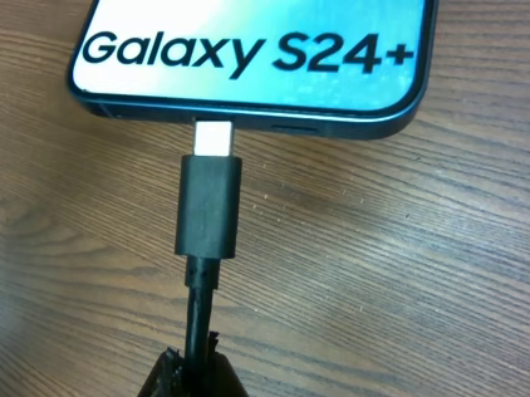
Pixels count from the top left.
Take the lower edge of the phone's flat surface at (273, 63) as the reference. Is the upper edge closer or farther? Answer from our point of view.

Farther.

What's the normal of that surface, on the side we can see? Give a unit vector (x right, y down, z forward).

(-0.09, -0.28, -0.96)

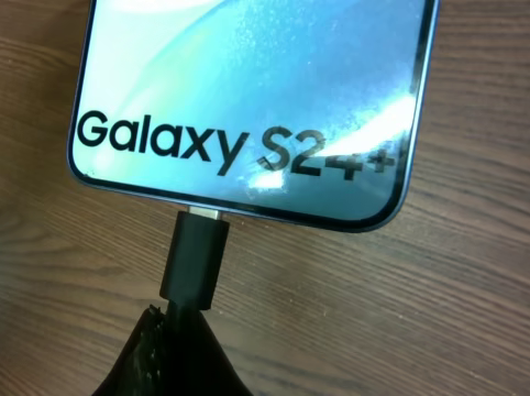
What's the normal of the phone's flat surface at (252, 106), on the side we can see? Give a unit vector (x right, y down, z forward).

(-0.01, -0.01, -1.00)

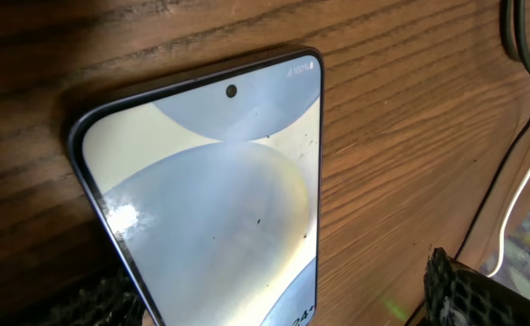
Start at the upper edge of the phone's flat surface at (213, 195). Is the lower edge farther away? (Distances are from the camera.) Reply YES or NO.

YES

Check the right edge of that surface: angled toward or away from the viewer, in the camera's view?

Away.

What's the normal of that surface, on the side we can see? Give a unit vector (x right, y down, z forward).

(0.55, 0.40, -0.73)

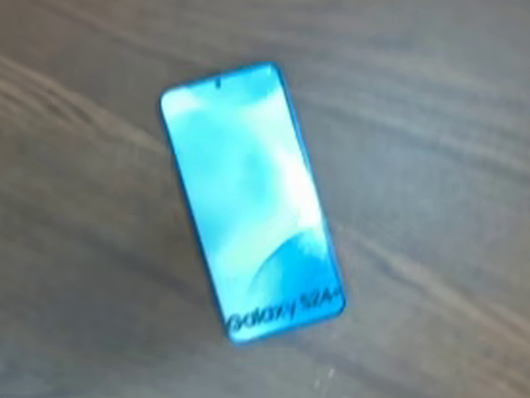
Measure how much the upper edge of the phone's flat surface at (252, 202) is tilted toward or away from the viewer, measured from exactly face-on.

2° toward.

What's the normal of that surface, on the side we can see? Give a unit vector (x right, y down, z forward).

(0.02, 0.03, -1.00)

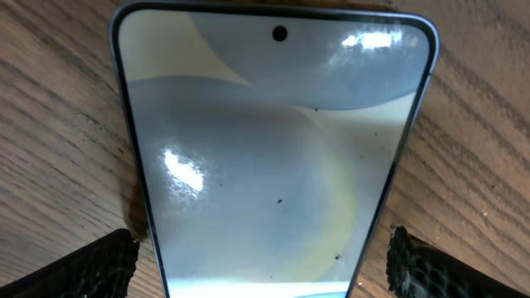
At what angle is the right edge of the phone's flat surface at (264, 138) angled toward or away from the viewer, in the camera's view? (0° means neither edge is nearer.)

3° away.

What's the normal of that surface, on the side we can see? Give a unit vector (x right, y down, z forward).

(0.04, 0.48, -0.87)

